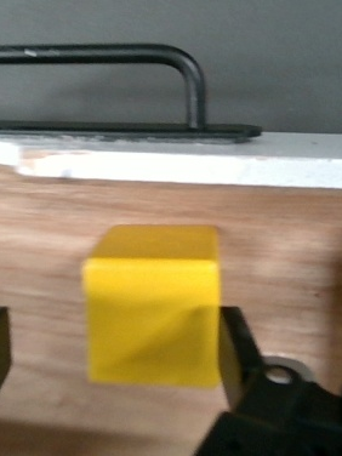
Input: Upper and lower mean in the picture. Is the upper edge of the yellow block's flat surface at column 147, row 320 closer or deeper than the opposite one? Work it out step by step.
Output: Normal (right, down, forward): x=-0.07, y=0.28, z=-0.96
Result: closer
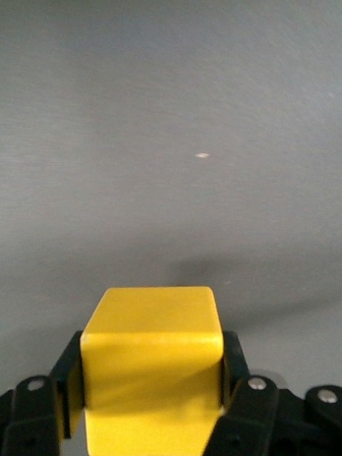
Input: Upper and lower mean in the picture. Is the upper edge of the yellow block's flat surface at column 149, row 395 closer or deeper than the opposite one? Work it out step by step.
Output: Normal (right, down, forward): x=-0.01, y=0.15, z=-0.99
Result: closer
